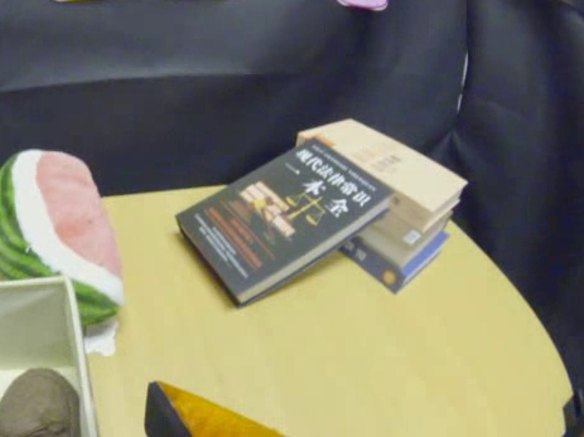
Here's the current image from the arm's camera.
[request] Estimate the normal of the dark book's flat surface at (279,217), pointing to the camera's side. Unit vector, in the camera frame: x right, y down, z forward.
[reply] x=-0.09, y=-0.58, z=-0.81
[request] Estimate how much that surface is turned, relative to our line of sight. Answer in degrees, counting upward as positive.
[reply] 36
